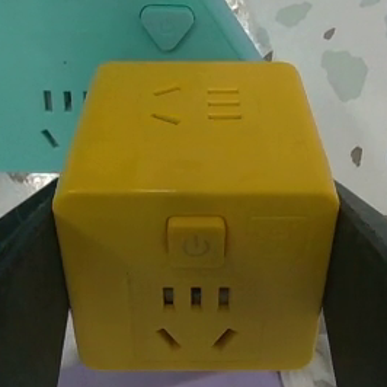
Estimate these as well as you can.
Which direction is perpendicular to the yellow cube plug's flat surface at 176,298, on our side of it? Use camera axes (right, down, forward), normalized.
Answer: x=-0.01, y=0.58, z=-0.81
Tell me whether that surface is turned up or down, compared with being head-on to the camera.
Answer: down
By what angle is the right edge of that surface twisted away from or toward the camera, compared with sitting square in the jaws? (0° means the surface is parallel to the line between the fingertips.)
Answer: 0°
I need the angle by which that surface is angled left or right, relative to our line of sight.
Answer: 3° left
